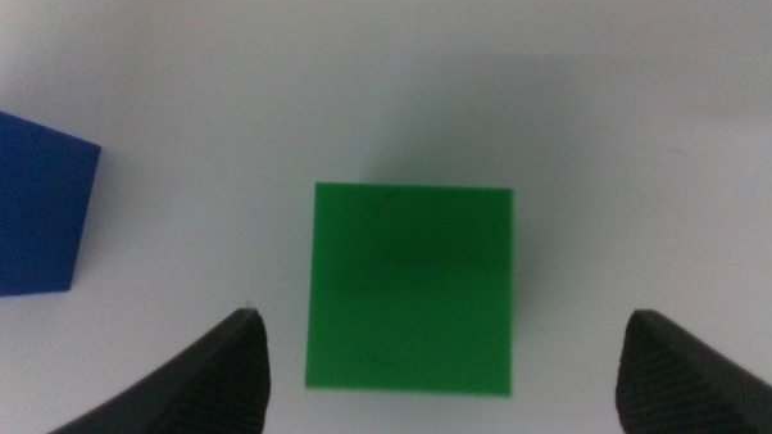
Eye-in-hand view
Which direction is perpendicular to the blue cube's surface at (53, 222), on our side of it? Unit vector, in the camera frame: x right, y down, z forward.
x=0.98, y=0.17, z=-0.10

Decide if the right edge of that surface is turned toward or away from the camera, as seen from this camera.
Away

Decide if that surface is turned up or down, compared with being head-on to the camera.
Down

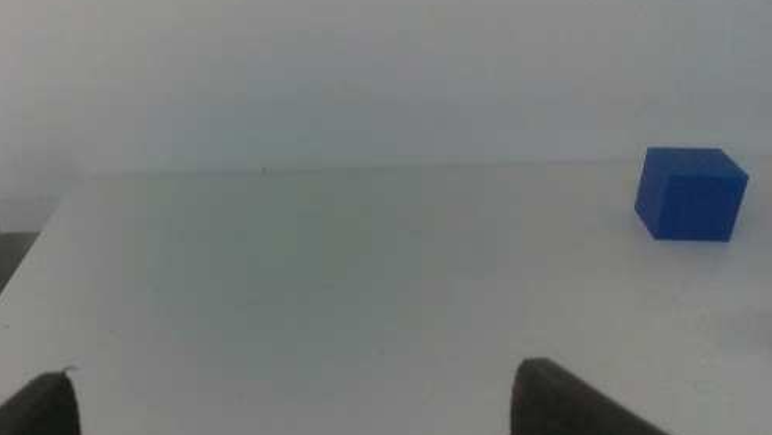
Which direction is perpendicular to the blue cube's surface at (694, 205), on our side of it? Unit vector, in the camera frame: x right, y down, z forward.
x=-0.04, y=0.51, z=-0.86

